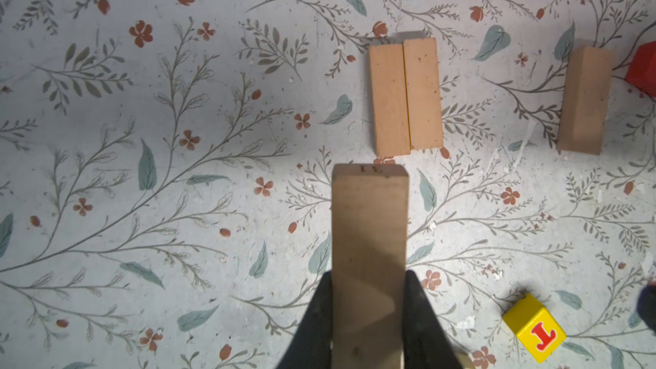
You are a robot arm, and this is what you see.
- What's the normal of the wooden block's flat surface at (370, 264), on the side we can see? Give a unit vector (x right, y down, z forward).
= (-0.10, 0.30, -0.95)
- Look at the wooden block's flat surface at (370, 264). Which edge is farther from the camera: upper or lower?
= the lower edge
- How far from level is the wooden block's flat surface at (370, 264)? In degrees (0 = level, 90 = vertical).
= 8°
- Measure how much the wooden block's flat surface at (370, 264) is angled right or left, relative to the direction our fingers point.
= right by 2°
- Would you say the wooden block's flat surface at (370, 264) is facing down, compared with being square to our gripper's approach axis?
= no
